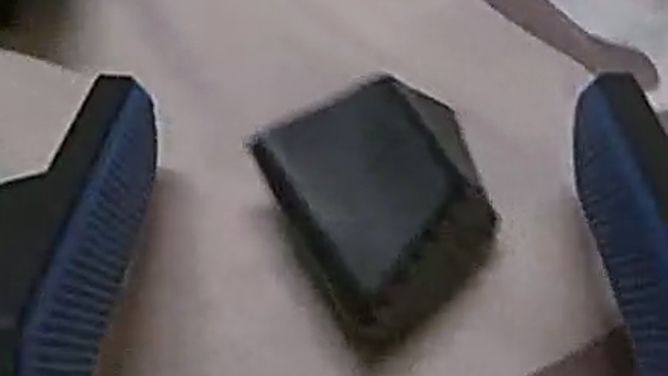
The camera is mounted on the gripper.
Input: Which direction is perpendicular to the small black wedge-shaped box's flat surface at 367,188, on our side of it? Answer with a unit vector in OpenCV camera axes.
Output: [0.04, -0.33, -0.94]
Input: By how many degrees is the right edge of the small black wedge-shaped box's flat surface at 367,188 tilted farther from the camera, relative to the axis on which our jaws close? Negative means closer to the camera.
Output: 3
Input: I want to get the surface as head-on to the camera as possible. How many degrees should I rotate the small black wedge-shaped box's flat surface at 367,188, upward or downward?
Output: Turn it 19 deg downward.
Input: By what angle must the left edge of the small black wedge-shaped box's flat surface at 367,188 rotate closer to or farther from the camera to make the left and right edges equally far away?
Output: Turn it 4 deg farther from the camera.
